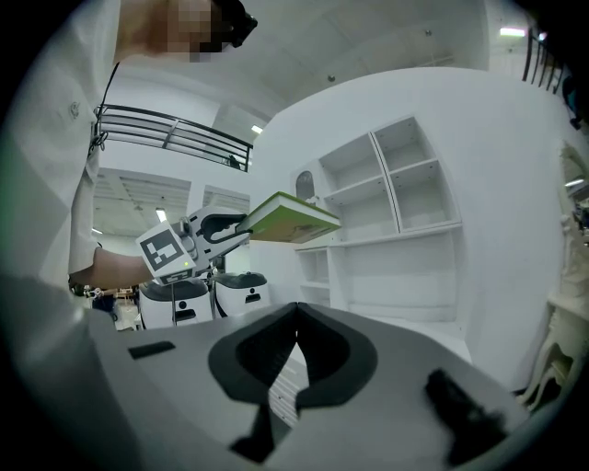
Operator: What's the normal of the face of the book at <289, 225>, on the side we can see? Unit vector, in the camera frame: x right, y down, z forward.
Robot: [0.20, 0.93, -0.31]
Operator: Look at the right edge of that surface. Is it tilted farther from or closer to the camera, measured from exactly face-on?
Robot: Farther from the camera.
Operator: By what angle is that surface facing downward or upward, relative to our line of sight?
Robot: 67 degrees downward.
